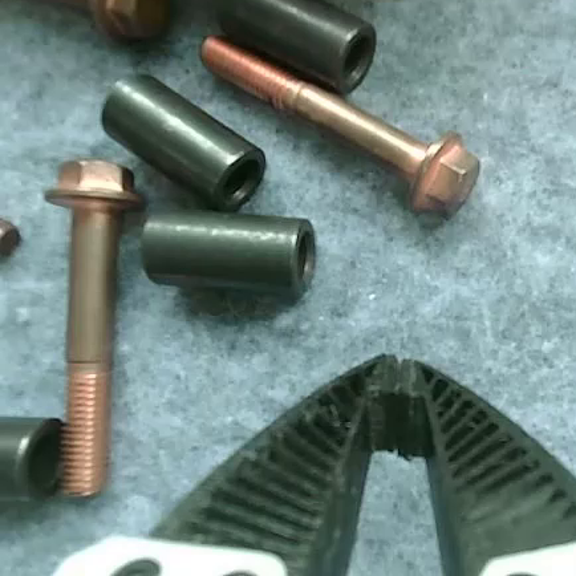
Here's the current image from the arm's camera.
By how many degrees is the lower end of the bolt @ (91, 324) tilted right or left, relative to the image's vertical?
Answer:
2° left
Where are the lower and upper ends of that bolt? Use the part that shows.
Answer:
(86, 495) and (97, 160)
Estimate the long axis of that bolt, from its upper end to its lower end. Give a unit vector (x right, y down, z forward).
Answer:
[-0.01, 1.00, -0.01]
